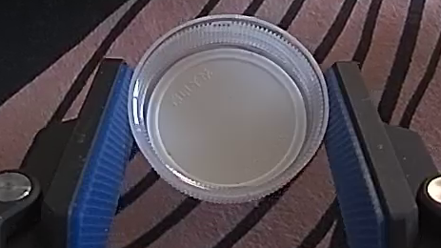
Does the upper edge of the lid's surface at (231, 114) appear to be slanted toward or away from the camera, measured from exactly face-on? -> away from the camera
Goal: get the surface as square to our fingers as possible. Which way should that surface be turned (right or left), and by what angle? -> 0 deg
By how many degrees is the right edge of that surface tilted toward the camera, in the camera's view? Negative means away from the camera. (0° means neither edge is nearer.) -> -2
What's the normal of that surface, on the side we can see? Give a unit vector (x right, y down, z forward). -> (0.01, -0.13, -0.99)
